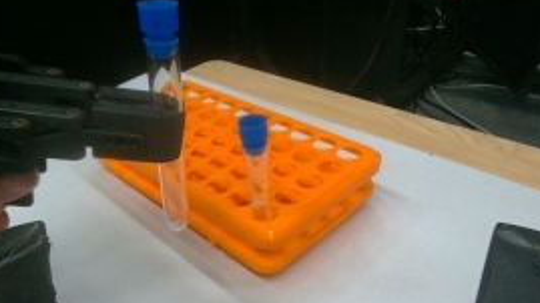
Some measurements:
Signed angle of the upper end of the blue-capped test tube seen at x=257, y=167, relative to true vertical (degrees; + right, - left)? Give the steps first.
Ends: upper x=251, y=114; lower x=263, y=220
Axis, lower to upper (right, down, forward): (-0.07, -0.80, -0.59)
Up: (-0.05, -0.85, -0.52)
Result: -2
